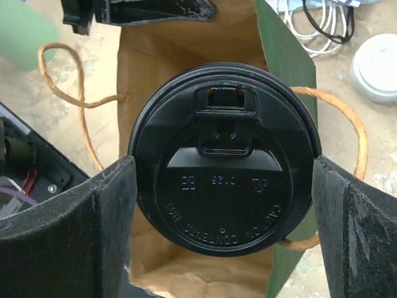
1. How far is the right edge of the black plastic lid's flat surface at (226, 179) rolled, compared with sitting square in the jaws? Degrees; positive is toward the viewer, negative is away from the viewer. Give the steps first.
Normal (right, down, forward): (-0.09, 0.24, -0.97)
Line between the fingertips: (1.00, 0.00, -0.09)
Result: 0
